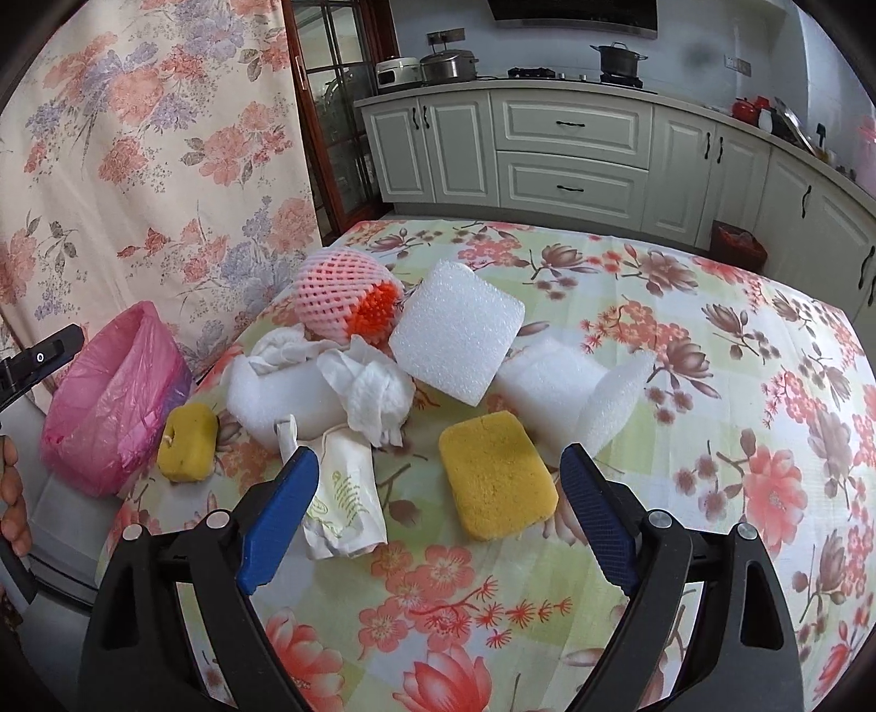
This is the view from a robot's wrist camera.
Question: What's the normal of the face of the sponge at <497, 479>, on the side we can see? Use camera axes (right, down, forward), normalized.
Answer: x=-0.11, y=-0.66, z=-0.75

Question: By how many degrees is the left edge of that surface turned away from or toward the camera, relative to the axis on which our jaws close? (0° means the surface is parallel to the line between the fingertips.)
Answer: 6 degrees away from the camera.

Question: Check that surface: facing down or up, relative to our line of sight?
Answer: Up.

